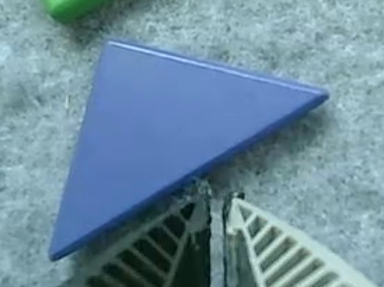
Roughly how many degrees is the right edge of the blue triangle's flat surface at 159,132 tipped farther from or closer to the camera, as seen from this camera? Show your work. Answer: Normal (right, down, forward): [-0.17, -0.06, -0.98]
Result: Closer by 13°.
